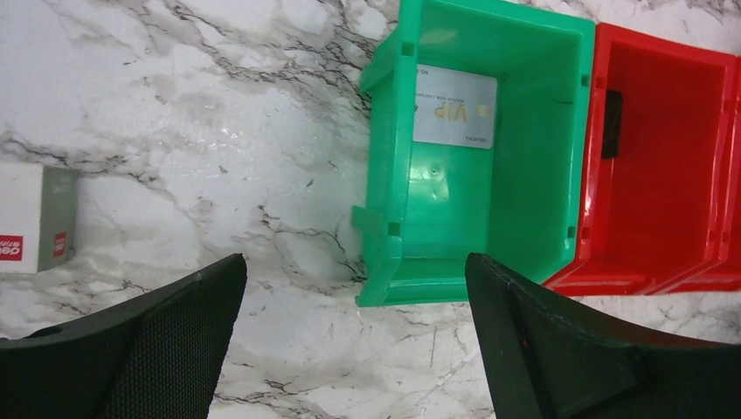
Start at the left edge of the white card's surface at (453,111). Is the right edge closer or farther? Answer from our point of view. Farther
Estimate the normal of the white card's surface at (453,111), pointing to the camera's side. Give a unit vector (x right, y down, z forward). [0.25, 0.06, -0.97]
